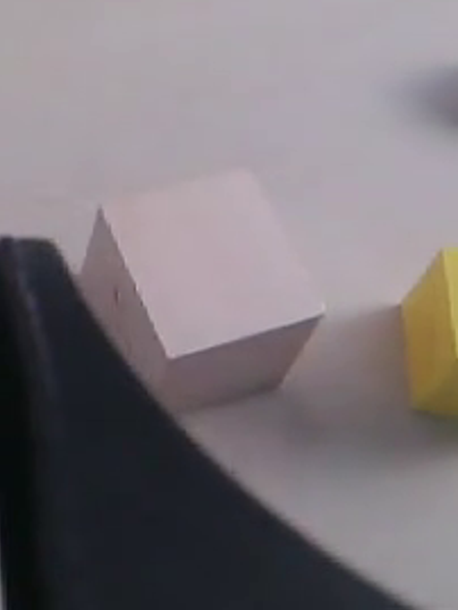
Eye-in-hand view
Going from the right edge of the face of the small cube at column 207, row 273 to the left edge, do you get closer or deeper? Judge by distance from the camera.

closer

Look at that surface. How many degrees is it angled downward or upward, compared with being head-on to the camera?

up by 30°

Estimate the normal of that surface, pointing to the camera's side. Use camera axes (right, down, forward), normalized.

(0.24, -0.46, -0.86)

